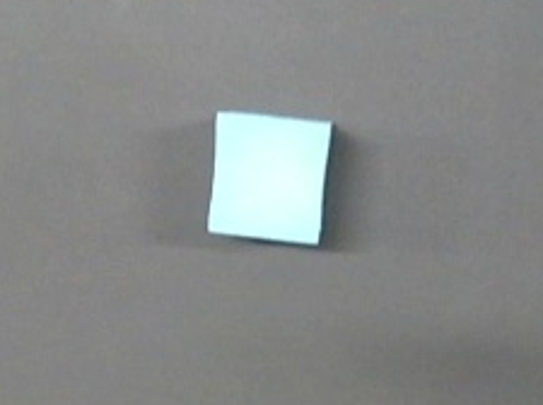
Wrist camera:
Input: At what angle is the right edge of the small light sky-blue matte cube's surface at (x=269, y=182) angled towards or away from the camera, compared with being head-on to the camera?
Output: Towards by 5°
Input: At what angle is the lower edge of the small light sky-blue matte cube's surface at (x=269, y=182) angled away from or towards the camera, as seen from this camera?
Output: Away by 3°
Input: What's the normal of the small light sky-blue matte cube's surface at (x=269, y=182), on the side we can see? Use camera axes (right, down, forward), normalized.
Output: x=-0.08, y=0.08, z=-0.99
